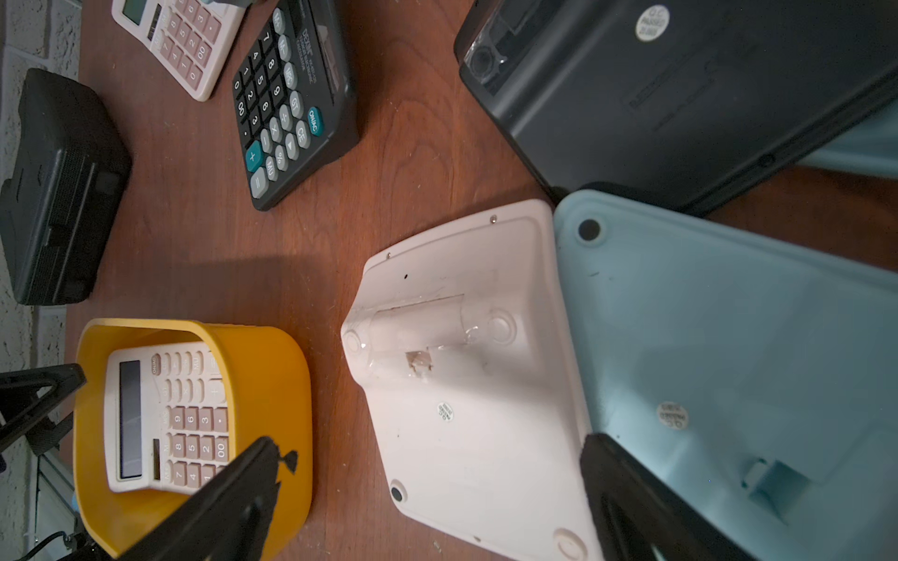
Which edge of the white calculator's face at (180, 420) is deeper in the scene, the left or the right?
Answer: Left
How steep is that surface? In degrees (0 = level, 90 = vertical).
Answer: 6 degrees
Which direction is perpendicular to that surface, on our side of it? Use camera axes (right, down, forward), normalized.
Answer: (-0.33, 0.01, -0.94)
